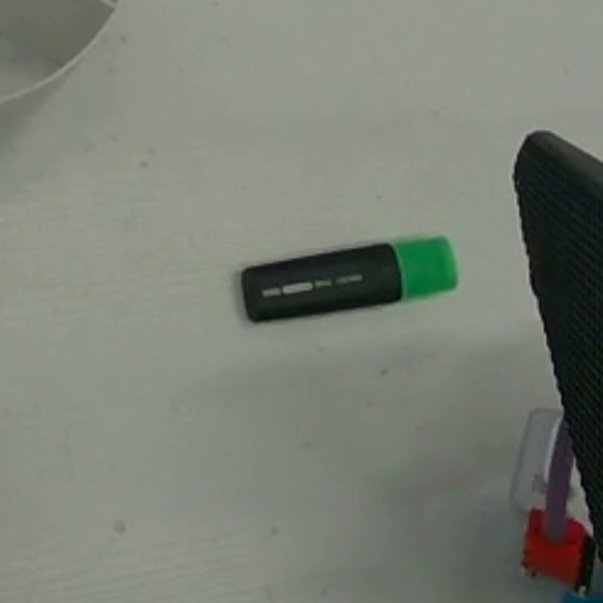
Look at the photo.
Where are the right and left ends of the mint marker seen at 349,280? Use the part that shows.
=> 456,263 and 243,297
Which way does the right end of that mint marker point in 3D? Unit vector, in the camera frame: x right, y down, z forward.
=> (0.90, -0.15, 0.41)
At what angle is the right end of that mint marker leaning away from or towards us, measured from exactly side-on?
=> 27 degrees away
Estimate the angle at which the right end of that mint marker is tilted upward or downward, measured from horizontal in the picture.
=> 9 degrees up
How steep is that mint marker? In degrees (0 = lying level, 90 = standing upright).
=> 3 degrees
